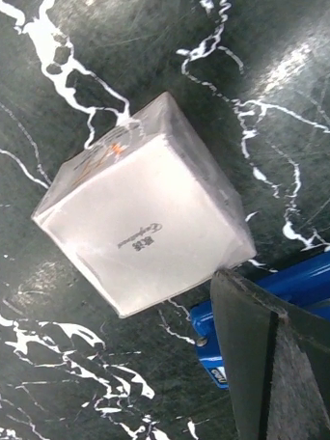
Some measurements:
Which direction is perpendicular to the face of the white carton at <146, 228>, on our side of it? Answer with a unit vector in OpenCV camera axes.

[0.00, 0.50, -0.87]

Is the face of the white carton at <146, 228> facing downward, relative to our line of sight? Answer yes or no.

Yes.

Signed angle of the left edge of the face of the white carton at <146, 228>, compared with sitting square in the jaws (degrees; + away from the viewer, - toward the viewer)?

7

